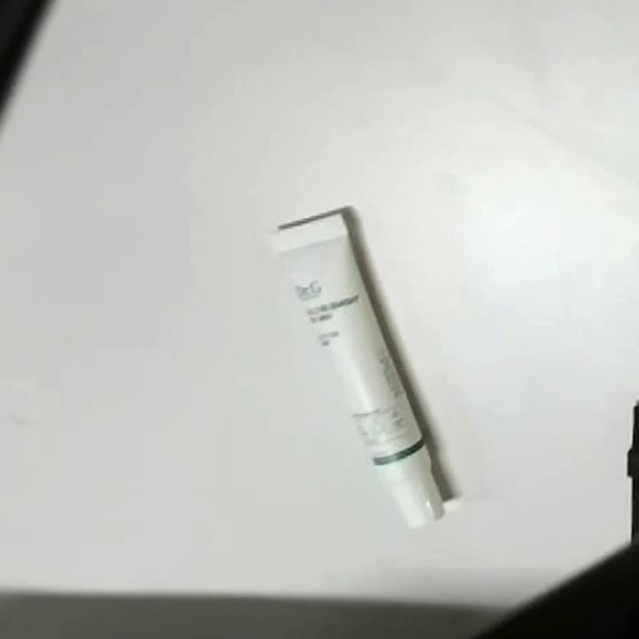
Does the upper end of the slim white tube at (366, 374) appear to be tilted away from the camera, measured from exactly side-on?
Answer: no
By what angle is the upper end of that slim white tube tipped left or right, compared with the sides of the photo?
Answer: left by 23 degrees
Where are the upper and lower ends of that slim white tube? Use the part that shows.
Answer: (300, 221) and (430, 522)
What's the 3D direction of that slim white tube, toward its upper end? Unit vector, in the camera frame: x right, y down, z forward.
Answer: [-0.37, -0.92, -0.11]
